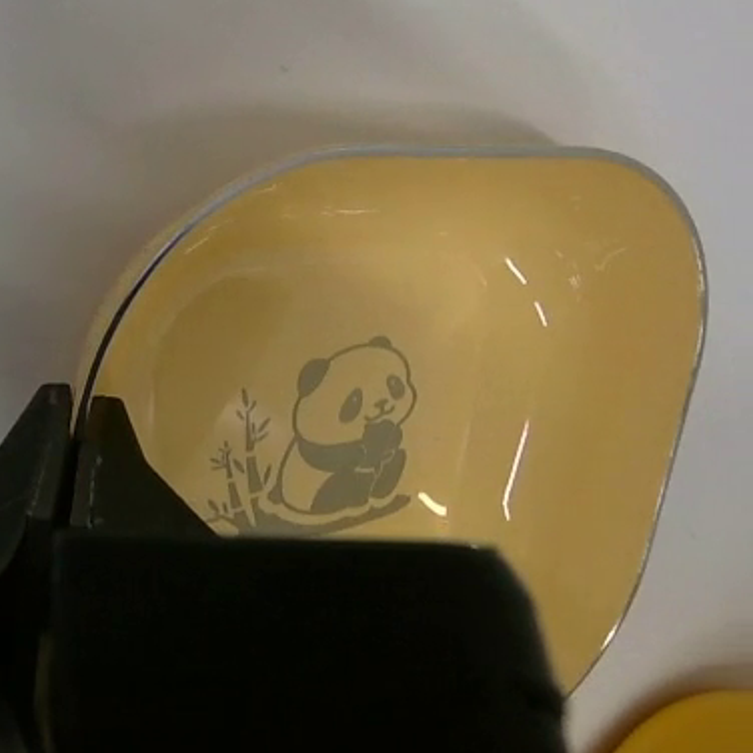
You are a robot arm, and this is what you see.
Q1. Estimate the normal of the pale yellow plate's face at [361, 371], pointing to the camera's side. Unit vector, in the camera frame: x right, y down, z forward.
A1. x=0.50, y=0.34, z=-0.80

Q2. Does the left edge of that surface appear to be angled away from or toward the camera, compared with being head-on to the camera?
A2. toward

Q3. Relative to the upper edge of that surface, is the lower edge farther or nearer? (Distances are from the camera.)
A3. farther

